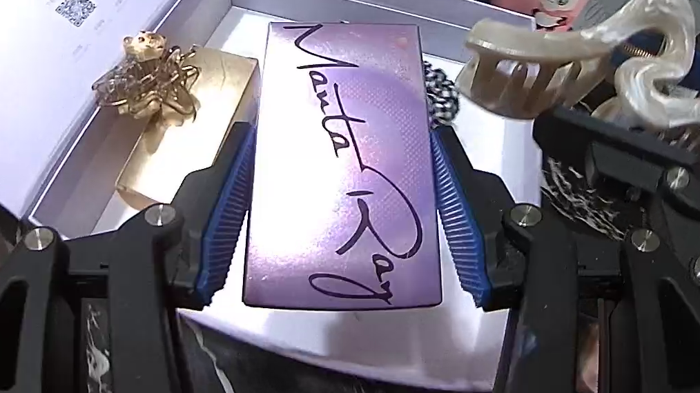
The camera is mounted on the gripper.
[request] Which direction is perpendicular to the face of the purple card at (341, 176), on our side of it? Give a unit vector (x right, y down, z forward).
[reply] (0.08, -0.23, -0.97)
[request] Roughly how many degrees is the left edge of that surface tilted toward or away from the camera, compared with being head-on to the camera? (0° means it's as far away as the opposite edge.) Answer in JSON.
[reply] {"direction": "toward", "degrees": 4}
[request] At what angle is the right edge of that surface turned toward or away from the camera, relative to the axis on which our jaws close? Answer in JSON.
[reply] {"direction": "away", "degrees": 2}
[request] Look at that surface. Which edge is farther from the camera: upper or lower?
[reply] upper
